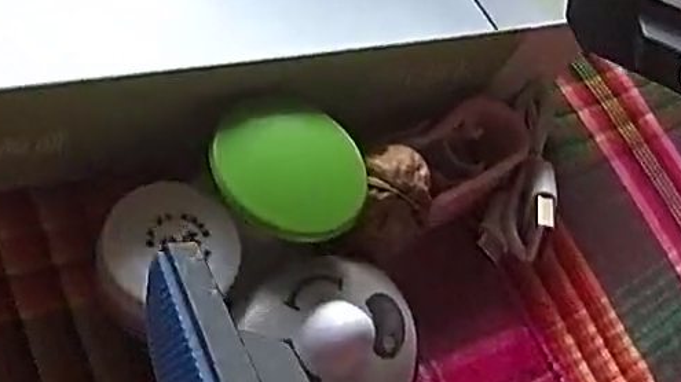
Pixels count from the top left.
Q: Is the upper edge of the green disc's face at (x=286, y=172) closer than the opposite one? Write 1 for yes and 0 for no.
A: 0
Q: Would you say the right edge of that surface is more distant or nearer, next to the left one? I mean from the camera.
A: More distant.
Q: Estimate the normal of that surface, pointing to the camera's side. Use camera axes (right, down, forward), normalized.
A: [0.42, -0.53, -0.73]
